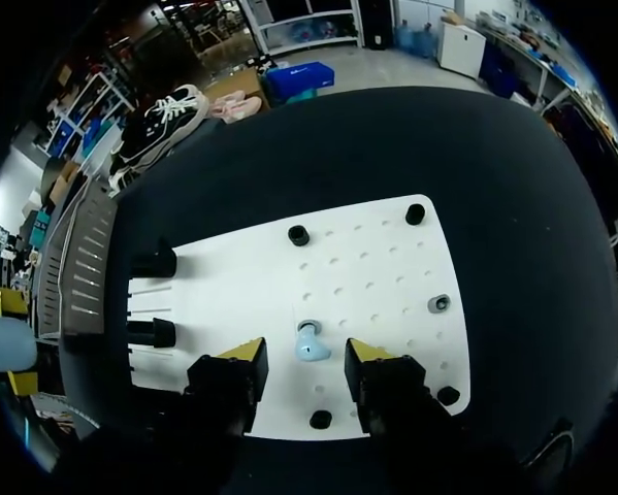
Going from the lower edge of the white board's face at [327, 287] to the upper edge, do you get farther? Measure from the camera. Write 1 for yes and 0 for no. 1
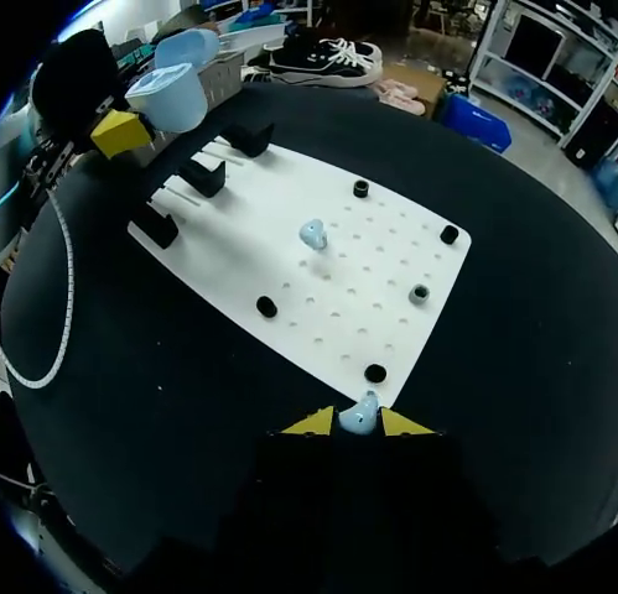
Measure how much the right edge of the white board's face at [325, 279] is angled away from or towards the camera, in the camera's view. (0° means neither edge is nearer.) 3 degrees towards the camera.
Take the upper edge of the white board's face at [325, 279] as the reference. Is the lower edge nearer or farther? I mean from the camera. Nearer.
